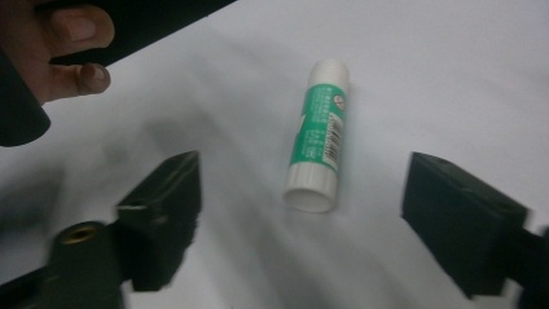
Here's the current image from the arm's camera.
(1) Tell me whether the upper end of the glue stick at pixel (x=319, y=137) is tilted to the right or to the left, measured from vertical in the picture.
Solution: right
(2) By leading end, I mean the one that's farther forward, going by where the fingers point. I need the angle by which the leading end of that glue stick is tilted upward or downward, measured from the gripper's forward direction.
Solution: up by 38 degrees
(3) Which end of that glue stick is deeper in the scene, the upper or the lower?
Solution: upper
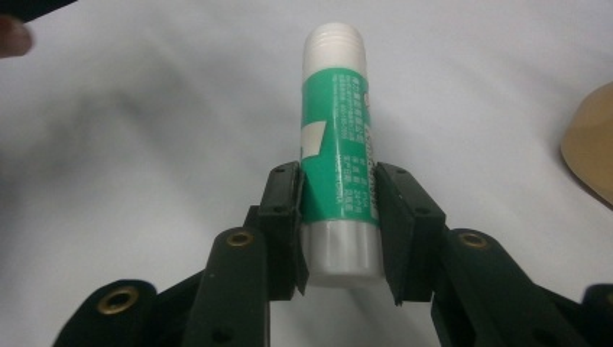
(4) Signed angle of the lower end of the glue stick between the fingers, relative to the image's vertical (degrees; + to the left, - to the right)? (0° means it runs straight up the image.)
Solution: -2
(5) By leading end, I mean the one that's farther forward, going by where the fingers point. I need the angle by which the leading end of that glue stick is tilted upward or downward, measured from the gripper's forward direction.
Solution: up by 46 degrees
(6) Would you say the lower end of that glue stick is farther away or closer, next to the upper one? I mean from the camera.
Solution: closer
